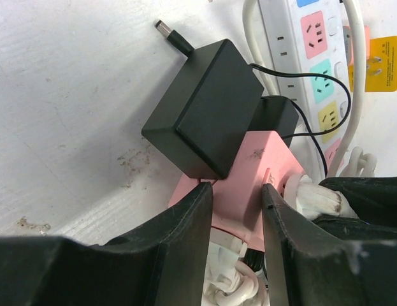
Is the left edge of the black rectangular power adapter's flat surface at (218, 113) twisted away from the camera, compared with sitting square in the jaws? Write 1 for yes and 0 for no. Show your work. Normal (right, down, forward): x=0.60, y=-0.05, z=-0.80
Line between the fingertips: x=0.98, y=0.01, z=-0.18
Result: 0
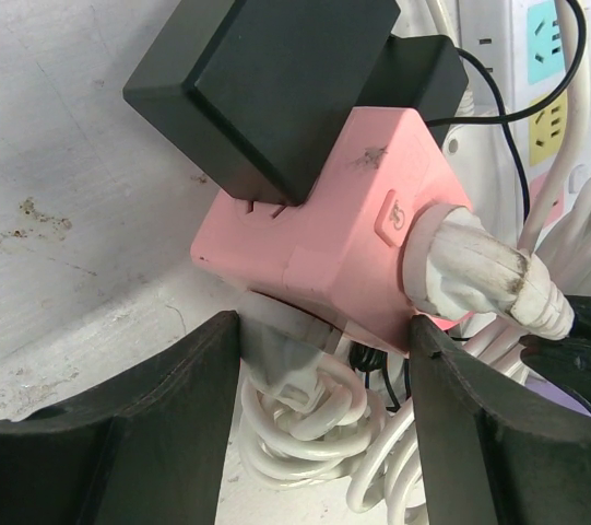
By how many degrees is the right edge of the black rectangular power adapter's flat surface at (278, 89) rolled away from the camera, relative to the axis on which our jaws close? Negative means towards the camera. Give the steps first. Normal (right, down, forward): x=0.64, y=0.14, z=-0.76
Line between the fingertips: x=0.99, y=0.01, z=-0.10
Result: 45
